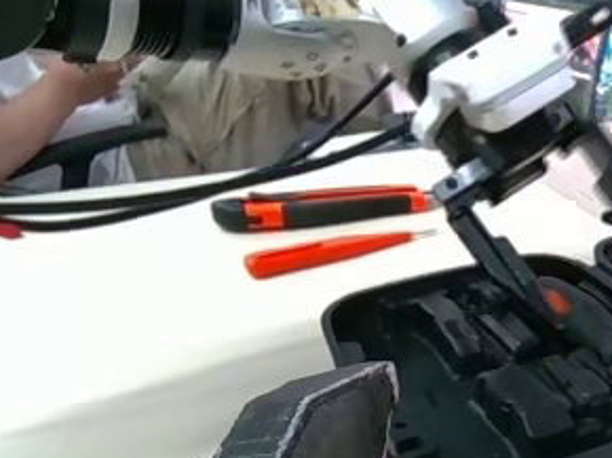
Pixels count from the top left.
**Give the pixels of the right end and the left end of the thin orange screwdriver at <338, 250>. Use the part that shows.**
<427, 233> and <245, 268>

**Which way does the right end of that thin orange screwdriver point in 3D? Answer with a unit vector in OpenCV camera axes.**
(0.94, -0.19, 0.29)

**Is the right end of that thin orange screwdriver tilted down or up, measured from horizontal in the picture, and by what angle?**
Up by 11°

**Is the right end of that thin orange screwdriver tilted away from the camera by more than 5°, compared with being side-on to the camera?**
Yes

